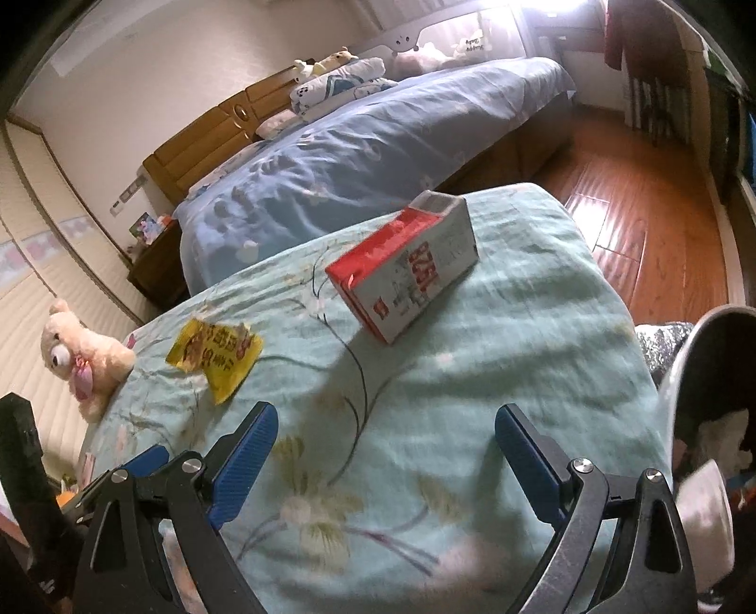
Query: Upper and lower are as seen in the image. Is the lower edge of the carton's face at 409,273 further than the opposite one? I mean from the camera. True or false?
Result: true
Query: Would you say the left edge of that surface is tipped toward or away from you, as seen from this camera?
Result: toward
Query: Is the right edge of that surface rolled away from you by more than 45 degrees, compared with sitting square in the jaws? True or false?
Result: false
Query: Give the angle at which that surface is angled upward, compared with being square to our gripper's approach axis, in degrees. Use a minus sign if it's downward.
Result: -16
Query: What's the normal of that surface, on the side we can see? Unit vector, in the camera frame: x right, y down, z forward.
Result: [0.55, 0.38, -0.74]
